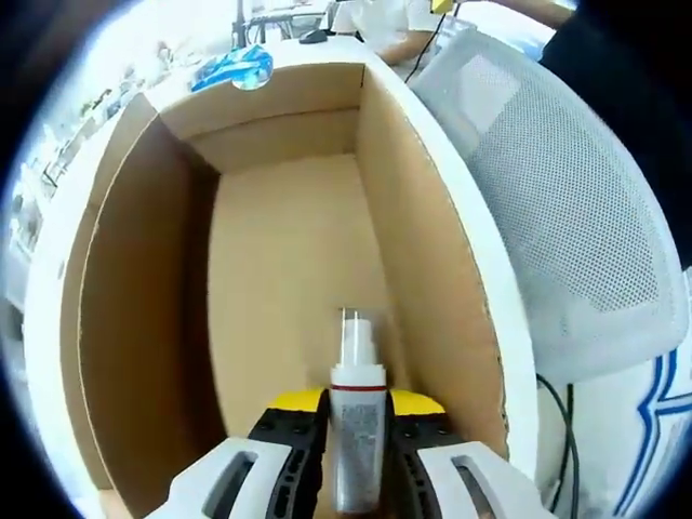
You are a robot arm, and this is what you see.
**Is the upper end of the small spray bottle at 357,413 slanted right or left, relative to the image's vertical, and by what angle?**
left by 1 deg

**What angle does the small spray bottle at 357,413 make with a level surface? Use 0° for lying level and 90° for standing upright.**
10 deg

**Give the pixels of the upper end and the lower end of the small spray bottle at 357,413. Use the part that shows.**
356,309 and 358,513

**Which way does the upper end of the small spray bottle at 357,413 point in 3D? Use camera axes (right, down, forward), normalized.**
(0.02, -0.84, 0.55)

